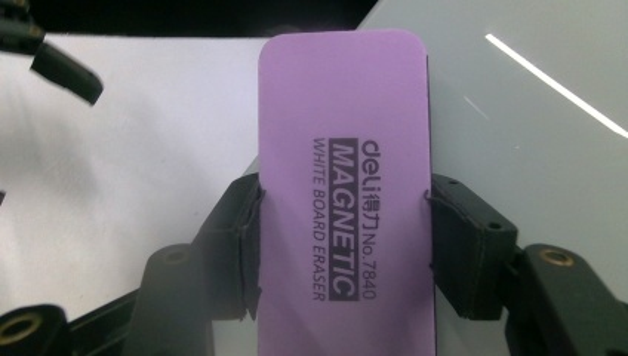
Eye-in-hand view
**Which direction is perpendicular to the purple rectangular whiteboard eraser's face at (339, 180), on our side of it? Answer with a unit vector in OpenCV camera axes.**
(-0.09, 0.03, -1.00)

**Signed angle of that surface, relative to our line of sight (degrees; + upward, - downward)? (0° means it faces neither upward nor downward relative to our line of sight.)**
-2

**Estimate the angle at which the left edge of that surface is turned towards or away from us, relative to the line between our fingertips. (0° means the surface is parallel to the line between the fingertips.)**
Away by 5°.

